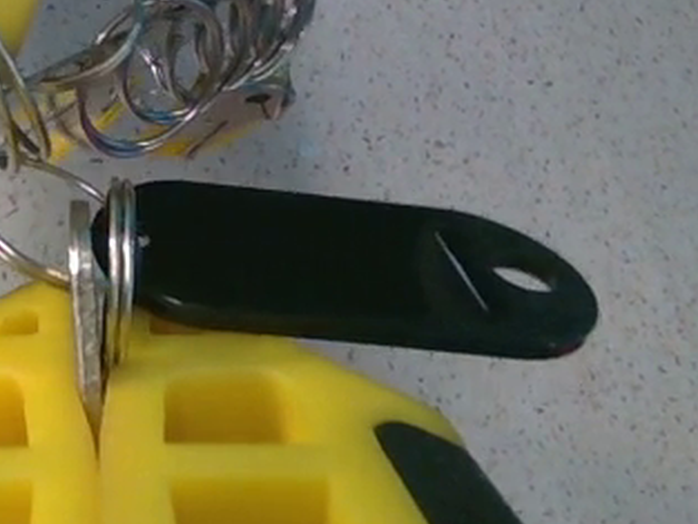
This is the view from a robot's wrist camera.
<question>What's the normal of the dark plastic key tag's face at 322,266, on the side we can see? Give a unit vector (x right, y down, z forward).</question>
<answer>x=0.30, y=-0.67, z=-0.68</answer>
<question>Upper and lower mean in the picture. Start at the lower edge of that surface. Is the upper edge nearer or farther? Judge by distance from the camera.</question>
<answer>farther</answer>
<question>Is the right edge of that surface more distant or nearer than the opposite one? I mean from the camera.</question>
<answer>more distant</answer>
